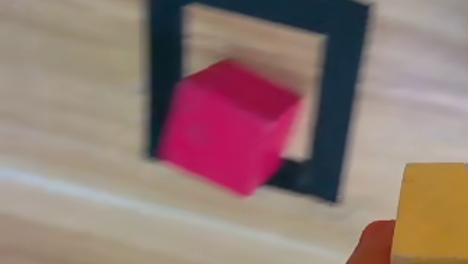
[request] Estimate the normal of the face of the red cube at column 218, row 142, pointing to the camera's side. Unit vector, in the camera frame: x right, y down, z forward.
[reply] [-0.42, 0.33, -0.85]
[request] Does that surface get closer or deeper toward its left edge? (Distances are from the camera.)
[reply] Deeper.
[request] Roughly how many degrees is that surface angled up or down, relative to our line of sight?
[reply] 23° down.
